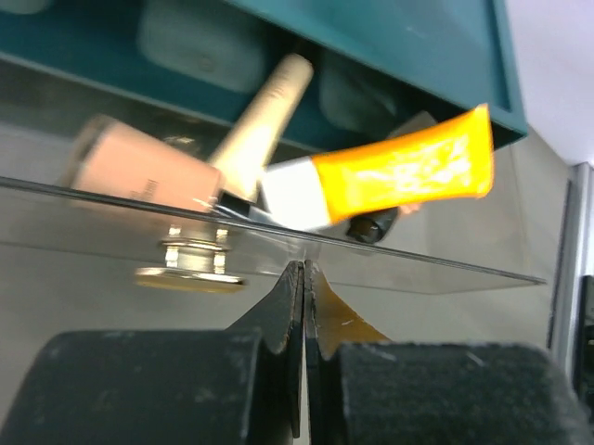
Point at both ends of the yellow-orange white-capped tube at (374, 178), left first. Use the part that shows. (265, 204) and (496, 149)
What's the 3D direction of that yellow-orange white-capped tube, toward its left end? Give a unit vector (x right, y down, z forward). (-0.97, 0.23, 0.06)
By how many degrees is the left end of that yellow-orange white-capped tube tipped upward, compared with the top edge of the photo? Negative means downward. -14
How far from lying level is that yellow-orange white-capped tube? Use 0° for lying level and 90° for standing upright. 34 deg
